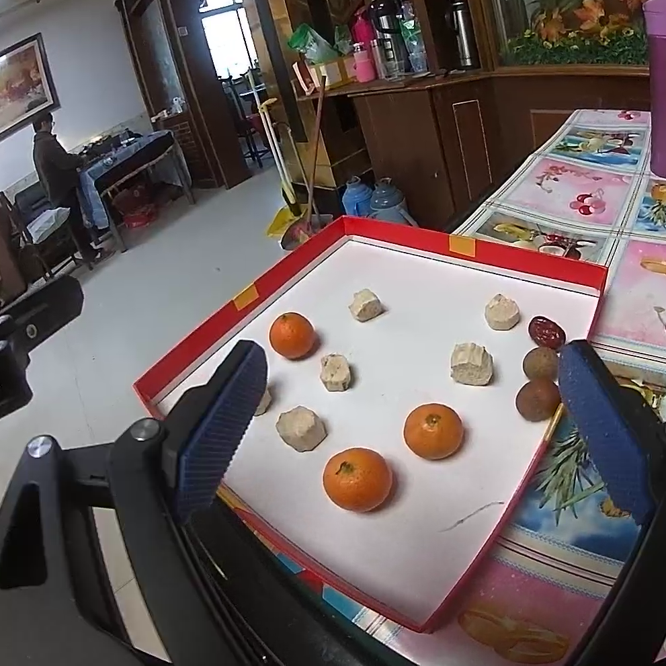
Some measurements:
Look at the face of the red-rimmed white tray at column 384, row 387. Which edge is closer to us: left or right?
Right.
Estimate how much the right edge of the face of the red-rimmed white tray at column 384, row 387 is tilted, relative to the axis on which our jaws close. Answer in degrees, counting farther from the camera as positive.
-9
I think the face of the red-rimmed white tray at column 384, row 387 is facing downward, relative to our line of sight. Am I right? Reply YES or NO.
NO
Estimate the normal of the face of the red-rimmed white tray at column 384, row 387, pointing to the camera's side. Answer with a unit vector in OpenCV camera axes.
(-0.27, -0.70, -0.66)
